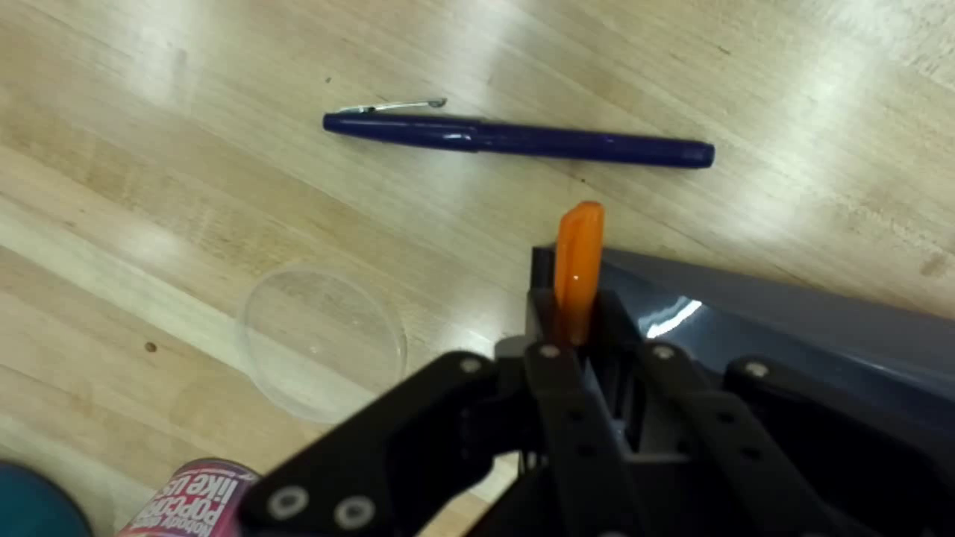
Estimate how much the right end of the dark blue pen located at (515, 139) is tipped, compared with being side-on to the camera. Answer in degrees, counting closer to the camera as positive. 4
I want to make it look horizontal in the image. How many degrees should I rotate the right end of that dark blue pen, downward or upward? Turn it 5 degrees upward
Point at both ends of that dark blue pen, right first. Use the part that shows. (713, 158) and (323, 121)
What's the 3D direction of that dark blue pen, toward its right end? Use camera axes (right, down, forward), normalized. x=0.99, y=0.12, z=-0.10
